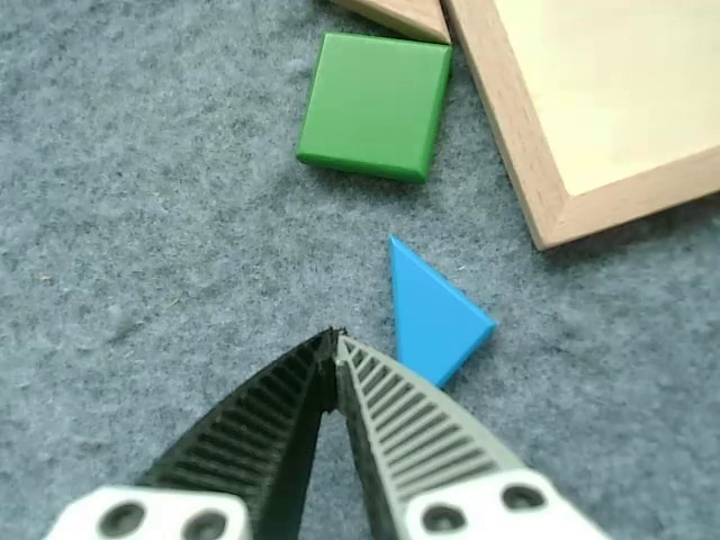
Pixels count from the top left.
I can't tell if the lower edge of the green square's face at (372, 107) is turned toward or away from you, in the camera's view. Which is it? toward
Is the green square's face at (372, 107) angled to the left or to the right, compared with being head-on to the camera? left
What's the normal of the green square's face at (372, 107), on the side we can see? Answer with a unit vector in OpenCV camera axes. [-0.16, -0.08, -0.98]
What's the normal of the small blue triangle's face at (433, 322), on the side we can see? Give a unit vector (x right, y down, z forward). [-0.18, -0.10, -0.98]
